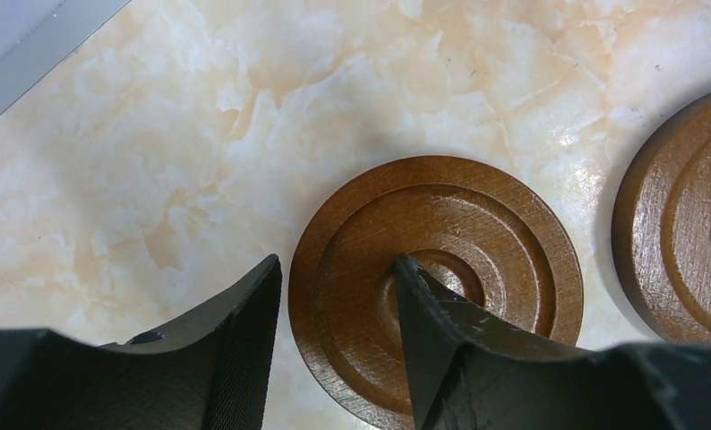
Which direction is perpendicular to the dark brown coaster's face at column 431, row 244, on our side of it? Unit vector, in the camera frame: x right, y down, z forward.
(-0.04, 0.10, -0.99)

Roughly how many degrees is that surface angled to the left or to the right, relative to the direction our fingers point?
left by 7°

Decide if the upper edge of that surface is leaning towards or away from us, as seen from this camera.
towards

